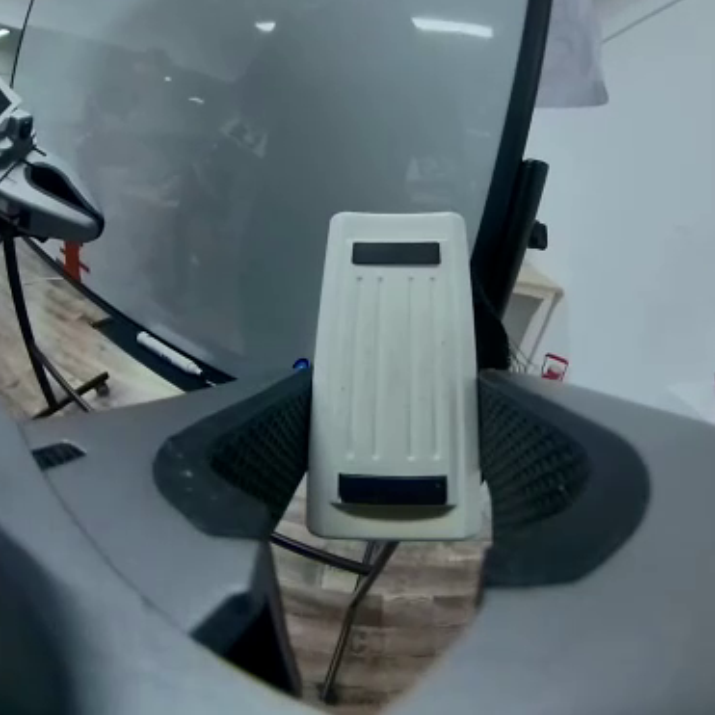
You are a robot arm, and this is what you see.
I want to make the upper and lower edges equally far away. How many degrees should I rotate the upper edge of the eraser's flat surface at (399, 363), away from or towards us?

Turn it towards us by 2 degrees

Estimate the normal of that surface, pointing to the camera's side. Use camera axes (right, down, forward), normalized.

[-0.13, -0.06, -0.99]

